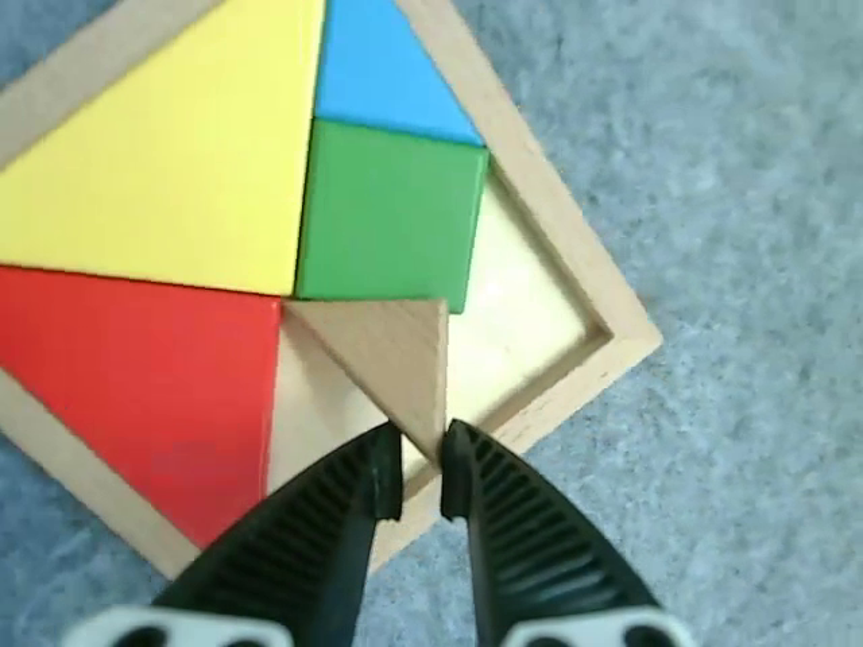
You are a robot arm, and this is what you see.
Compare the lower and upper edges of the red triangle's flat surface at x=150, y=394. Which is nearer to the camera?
upper
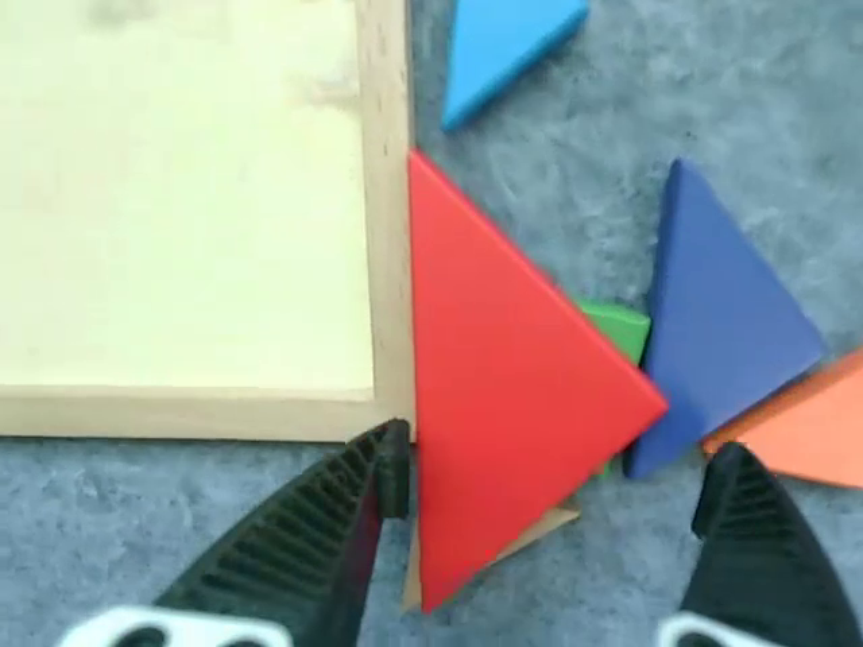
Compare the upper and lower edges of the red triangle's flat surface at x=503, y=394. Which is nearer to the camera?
upper
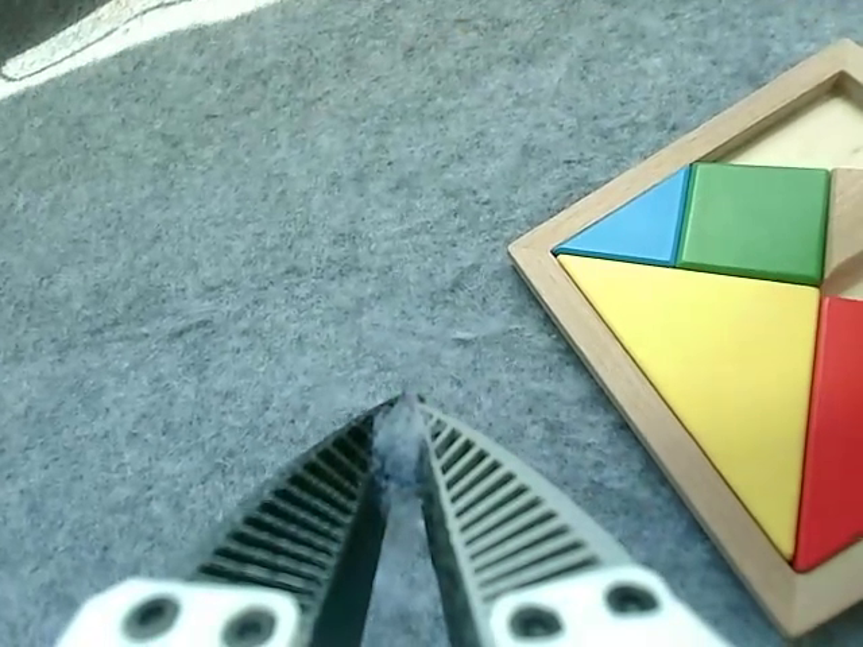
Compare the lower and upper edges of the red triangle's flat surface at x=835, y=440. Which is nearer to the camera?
lower
